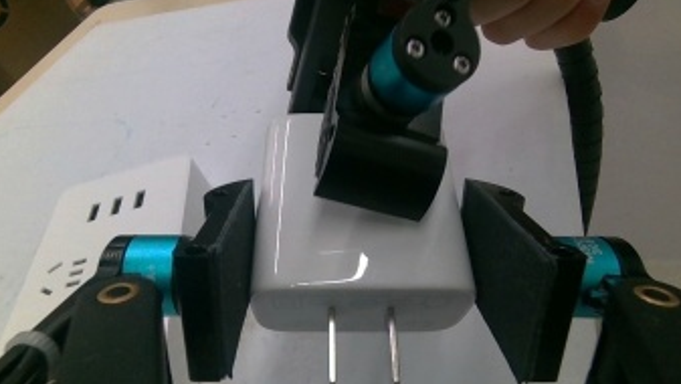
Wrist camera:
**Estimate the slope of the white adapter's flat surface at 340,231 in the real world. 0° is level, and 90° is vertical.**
17°

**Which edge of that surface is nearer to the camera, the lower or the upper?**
the lower edge

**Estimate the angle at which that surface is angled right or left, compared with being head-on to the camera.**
5° right

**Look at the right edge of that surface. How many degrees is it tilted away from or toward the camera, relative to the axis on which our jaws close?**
2° away from the camera

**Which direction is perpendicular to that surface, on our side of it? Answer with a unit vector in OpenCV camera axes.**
x=0.06, y=-0.67, z=-0.74

